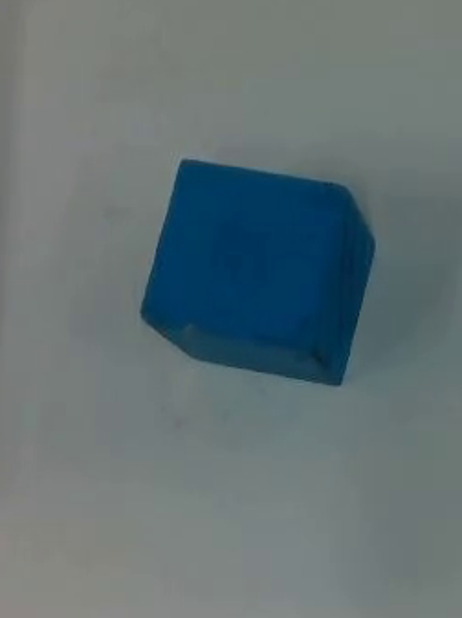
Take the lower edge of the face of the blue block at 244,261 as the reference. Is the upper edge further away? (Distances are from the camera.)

yes

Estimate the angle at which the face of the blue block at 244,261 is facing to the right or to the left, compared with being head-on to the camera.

left by 16°

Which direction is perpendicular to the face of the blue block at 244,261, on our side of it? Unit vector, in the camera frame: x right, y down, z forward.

[-0.27, -0.28, -0.92]

